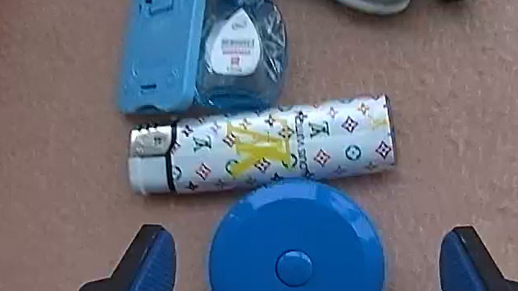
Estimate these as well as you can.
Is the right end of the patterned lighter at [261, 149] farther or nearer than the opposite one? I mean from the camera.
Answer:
Nearer.
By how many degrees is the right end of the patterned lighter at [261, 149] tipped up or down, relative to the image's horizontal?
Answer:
Up by 7 deg.
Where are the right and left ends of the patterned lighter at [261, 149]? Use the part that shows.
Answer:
[394, 132] and [128, 164]
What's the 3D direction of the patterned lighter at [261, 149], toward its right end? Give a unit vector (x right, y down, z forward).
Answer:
(0.98, -0.12, -0.17)
